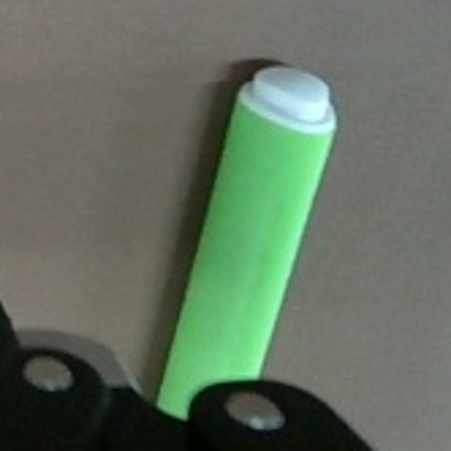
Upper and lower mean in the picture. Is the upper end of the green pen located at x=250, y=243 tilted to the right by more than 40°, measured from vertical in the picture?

no

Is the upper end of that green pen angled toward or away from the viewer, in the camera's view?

toward

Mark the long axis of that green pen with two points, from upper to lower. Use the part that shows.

x=301, y=70 and x=195, y=425

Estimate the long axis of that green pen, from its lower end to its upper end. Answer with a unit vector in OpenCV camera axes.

(0.27, -0.80, -0.53)

